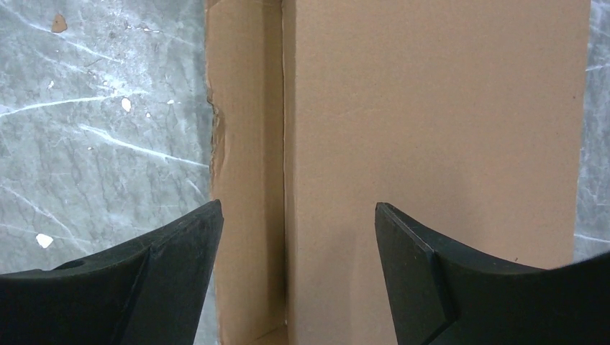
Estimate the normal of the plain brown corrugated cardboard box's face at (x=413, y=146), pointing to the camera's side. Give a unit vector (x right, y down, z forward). x=0.13, y=0.09, z=-0.99
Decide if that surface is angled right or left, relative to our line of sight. Right.
